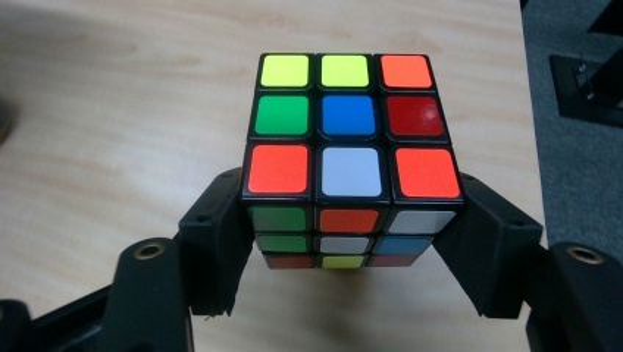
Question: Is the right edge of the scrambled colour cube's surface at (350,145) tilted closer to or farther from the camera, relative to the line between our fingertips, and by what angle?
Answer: 1 deg closer

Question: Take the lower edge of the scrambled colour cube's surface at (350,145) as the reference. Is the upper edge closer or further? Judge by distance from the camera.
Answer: further

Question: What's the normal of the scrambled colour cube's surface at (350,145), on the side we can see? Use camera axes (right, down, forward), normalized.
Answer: (-0.01, -0.45, -0.89)

